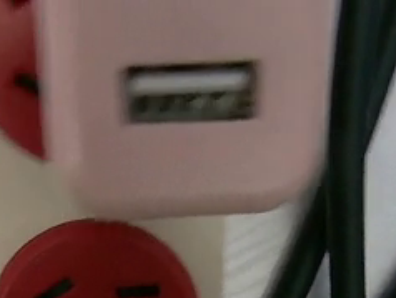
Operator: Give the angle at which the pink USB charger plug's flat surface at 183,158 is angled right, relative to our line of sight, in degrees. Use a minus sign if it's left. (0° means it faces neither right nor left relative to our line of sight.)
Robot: 5
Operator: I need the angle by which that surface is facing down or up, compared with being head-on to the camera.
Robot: 0 degrees
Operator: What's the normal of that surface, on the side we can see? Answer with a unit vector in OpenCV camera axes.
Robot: (0.11, -0.01, -0.99)
